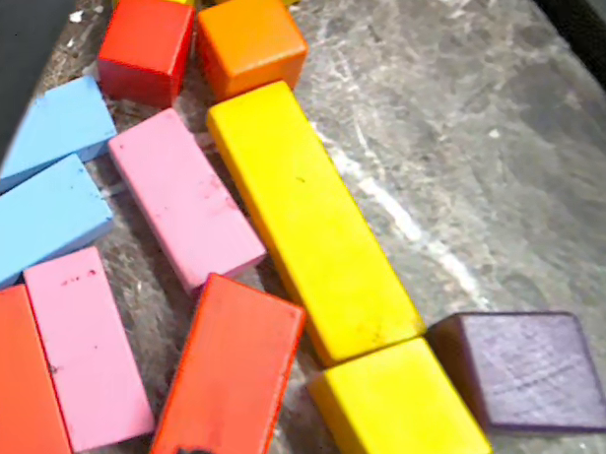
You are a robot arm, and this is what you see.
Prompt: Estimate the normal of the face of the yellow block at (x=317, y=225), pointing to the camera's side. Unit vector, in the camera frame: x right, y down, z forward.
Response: [0.18, -0.30, -0.94]

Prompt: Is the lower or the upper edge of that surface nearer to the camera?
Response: lower

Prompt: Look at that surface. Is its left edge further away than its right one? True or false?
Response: false

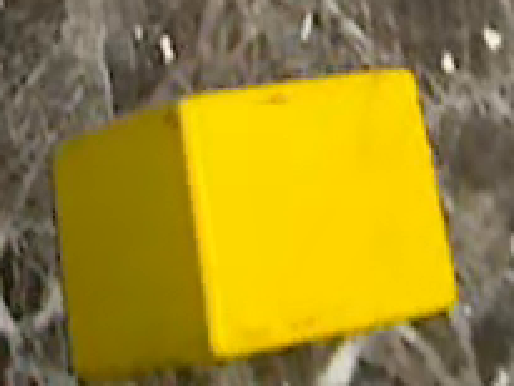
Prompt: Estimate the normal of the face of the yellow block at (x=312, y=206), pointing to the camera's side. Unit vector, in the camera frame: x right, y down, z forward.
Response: [0.51, -0.12, -0.85]

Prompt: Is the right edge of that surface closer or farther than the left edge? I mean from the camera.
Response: farther

